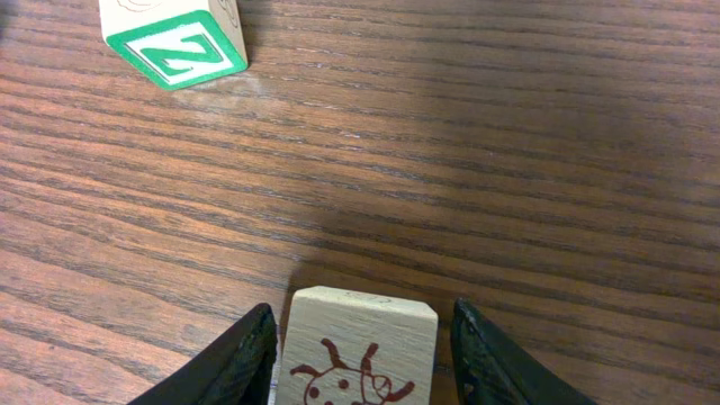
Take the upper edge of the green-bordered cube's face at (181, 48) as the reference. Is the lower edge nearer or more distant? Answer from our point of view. more distant
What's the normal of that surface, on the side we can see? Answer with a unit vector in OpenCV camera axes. [0.23, 0.96, -0.17]
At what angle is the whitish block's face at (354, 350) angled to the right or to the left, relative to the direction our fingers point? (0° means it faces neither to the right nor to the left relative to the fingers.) 7° left
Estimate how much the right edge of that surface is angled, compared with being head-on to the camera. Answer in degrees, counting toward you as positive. 6
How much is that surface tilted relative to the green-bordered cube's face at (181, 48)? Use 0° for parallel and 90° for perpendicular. 85°
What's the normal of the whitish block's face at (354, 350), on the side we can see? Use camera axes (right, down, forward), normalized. [-0.08, -0.24, -0.97]
